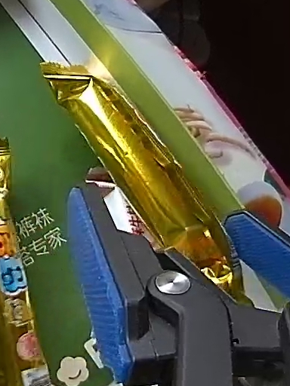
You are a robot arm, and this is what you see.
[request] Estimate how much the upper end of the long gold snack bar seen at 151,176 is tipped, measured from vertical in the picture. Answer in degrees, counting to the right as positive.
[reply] -39
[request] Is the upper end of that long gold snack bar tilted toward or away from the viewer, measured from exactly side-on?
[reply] away from the viewer
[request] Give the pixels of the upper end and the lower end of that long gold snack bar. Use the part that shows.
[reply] 50,56 and 246,299
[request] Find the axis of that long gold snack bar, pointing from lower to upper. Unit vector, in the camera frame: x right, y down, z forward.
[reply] (-0.62, -0.77, 0.15)
